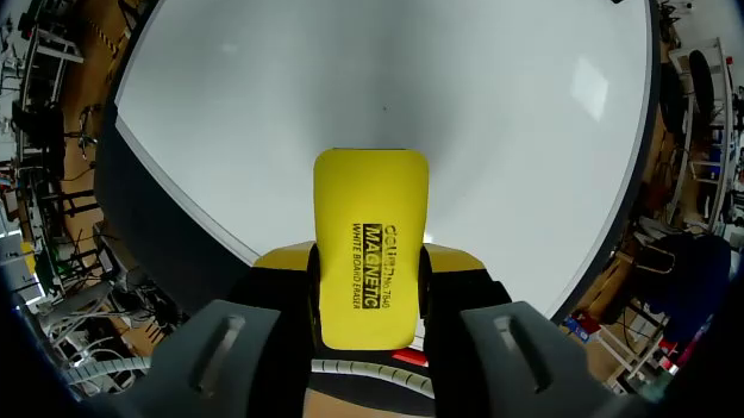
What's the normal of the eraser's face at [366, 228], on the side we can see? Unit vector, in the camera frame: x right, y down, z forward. [0.03, 0.14, -0.99]
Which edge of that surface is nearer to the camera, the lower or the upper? The upper edge
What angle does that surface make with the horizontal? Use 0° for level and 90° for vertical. 9 degrees
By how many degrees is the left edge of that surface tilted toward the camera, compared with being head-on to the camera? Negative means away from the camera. 0
